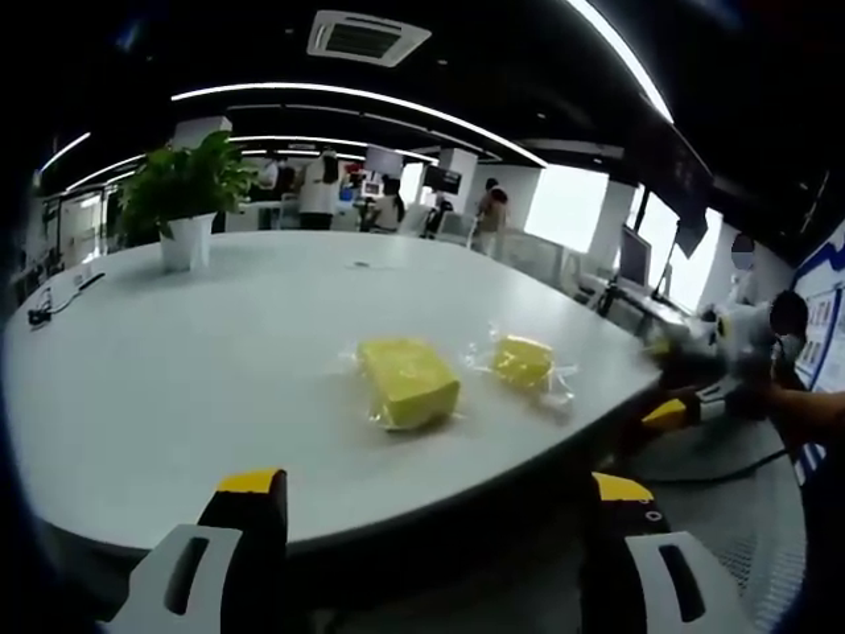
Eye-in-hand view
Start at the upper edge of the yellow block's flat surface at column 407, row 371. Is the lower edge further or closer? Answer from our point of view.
Closer
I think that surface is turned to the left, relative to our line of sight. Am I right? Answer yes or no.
No
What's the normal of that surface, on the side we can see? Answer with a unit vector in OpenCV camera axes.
(0.21, -0.87, -0.44)
